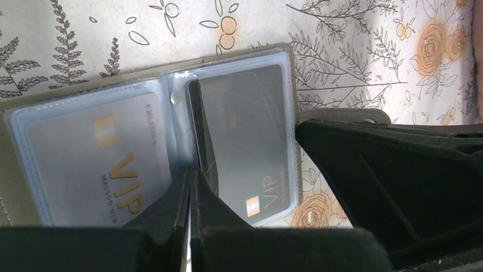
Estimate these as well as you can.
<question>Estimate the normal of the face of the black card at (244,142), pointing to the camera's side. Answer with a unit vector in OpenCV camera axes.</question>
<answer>(0.61, 0.16, -0.78)</answer>
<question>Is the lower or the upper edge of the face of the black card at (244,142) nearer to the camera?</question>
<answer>upper</answer>
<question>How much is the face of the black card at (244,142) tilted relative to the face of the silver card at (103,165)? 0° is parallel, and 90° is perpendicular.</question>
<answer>2 degrees</answer>
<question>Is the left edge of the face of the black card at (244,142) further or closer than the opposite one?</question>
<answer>closer</answer>
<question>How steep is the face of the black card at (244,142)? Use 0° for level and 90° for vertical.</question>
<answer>2 degrees</answer>
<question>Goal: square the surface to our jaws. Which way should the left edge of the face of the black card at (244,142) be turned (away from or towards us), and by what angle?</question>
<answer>turn it 29 degrees away from us</answer>
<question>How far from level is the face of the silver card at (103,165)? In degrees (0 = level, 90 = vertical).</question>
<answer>1 degree</answer>
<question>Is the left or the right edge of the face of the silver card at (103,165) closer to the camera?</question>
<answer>left</answer>
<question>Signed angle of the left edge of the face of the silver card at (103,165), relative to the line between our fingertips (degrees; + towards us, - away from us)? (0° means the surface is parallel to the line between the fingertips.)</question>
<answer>27</answer>
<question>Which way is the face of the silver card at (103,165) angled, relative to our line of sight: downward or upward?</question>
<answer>down</answer>
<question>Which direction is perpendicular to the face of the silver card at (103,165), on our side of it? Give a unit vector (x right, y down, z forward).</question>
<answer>(0.59, 0.19, -0.79)</answer>
